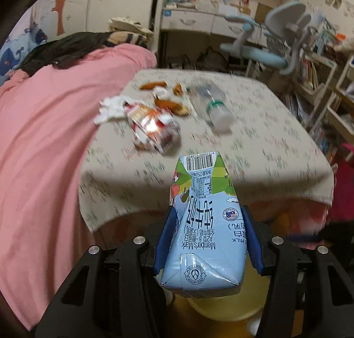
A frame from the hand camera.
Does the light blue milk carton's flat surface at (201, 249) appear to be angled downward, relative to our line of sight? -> No.
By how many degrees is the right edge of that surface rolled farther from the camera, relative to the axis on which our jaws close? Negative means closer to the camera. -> -5
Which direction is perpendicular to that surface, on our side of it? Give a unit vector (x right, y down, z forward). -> [-0.18, -0.81, -0.55]
